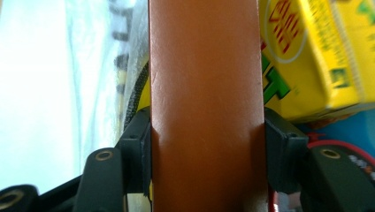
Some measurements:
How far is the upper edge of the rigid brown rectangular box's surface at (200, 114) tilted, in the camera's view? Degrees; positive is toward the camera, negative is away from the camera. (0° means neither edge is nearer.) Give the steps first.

Normal (right, down, forward): x=0.01, y=0.00, z=-1.00
Result: 2

